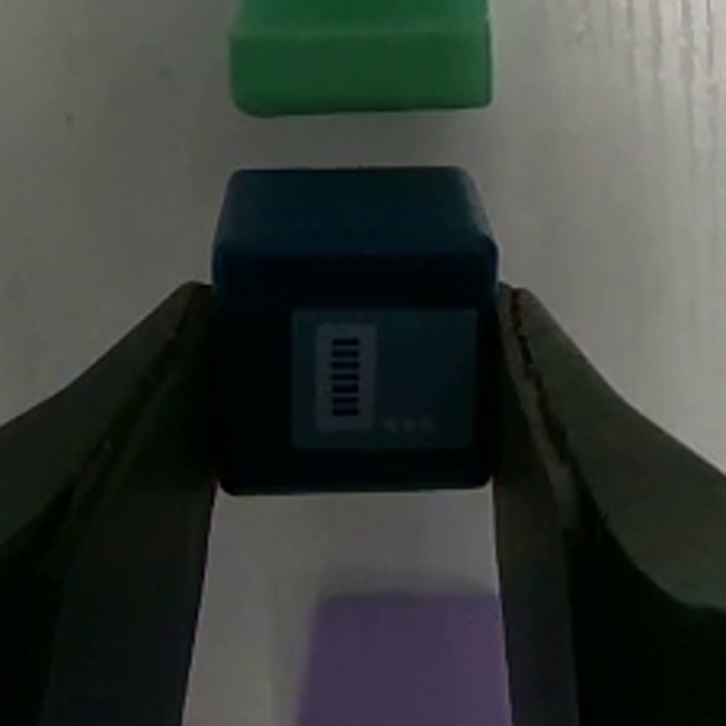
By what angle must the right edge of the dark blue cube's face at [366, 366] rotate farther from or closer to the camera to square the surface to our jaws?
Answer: Turn it closer to the camera by 1 deg.
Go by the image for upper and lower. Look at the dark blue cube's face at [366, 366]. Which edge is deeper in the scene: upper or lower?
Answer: The lower edge.
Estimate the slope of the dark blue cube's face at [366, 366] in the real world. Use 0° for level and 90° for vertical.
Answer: 4 deg.
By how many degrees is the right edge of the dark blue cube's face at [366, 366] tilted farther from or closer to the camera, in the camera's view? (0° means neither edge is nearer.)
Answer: Closer to the camera by 1 deg.
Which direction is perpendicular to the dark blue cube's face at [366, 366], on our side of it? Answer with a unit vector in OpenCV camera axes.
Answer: [-0.02, 0.35, -0.94]
